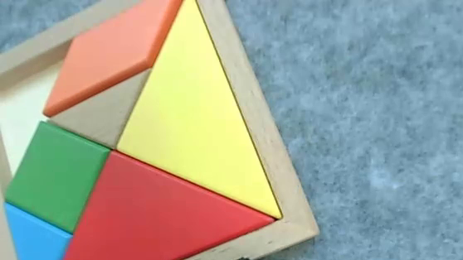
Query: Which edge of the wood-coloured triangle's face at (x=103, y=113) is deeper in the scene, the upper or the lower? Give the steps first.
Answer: Normal (right, down, forward): (-0.30, -0.31, -0.90)
Result: the upper edge
